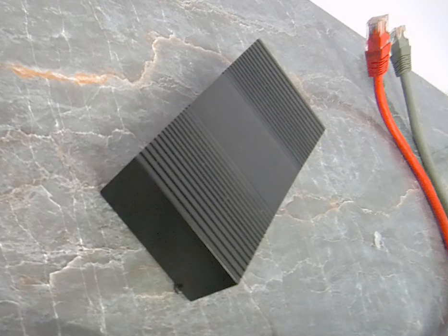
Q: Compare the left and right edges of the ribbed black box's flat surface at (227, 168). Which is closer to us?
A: the left edge
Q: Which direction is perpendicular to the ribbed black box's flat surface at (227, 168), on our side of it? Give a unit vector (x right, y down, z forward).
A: (0.71, -0.47, -0.52)
